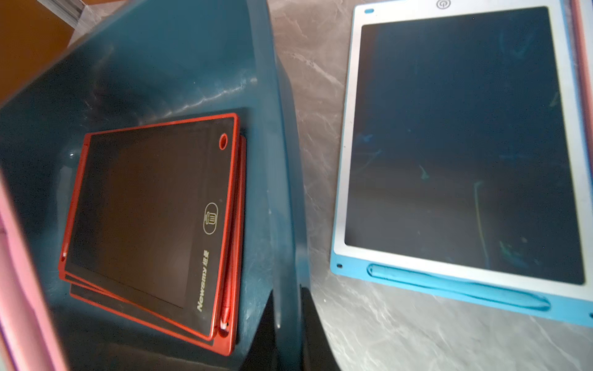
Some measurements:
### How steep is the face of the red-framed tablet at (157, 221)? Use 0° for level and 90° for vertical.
7°

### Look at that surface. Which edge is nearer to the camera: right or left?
The right edge

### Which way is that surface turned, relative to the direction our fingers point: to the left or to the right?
To the left

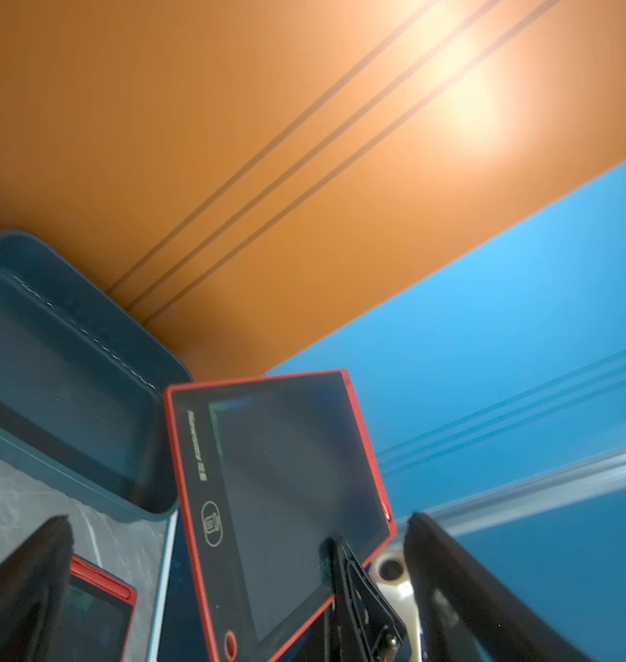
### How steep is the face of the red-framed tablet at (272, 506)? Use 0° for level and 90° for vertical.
17°

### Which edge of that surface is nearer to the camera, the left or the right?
The left edge

